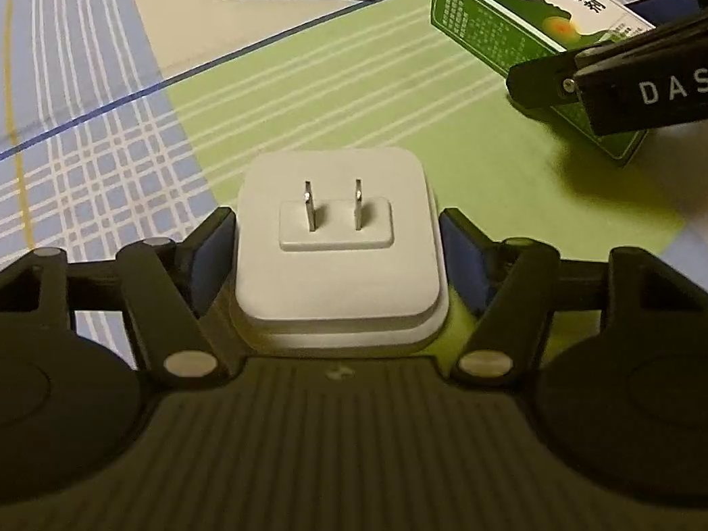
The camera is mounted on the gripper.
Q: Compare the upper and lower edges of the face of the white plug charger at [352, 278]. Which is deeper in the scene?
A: the upper edge
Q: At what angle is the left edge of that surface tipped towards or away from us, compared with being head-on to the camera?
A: away from us by 1 degree
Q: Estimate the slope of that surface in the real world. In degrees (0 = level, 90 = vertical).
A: 4 degrees
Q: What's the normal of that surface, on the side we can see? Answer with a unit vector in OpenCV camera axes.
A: [-0.01, -0.41, -0.91]
